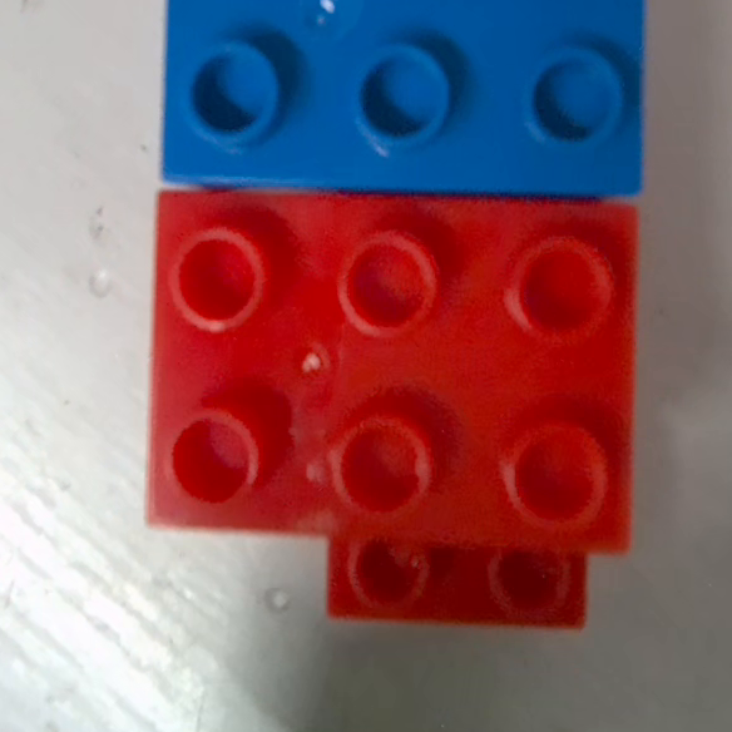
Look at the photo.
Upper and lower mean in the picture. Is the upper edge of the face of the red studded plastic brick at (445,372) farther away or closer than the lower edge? closer
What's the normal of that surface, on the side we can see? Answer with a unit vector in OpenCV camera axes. [-0.07, 0.14, -0.99]
